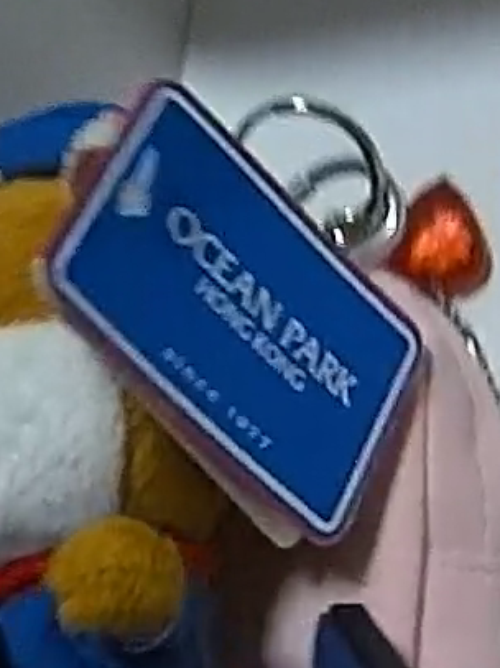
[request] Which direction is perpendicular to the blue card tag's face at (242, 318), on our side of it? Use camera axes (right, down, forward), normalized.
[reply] [0.68, -0.16, -0.72]
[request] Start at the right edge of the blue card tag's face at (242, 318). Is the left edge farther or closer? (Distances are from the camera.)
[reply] closer
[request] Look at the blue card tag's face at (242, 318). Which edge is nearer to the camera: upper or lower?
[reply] lower
